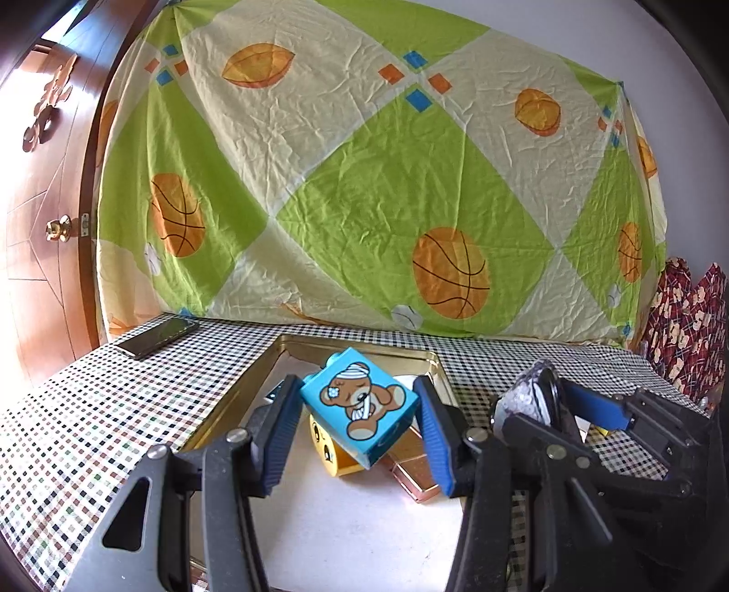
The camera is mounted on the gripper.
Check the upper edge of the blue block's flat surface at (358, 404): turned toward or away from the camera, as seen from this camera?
away from the camera
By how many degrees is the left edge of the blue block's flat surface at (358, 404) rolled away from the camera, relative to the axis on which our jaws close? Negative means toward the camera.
5
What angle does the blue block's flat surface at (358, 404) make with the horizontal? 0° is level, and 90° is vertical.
32°
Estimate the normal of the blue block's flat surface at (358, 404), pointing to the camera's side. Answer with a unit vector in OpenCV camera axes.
(-0.06, -0.71, -0.70)
